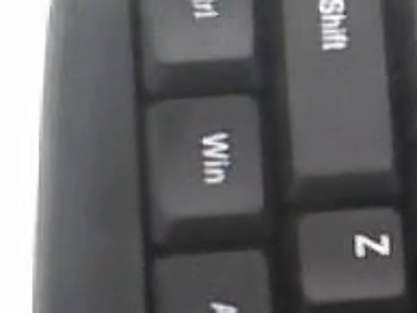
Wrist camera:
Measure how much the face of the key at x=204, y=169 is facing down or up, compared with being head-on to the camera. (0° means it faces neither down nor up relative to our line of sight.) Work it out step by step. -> Normal (right, down, forward): (-0.37, -0.38, -0.85)
Result: 23° up.
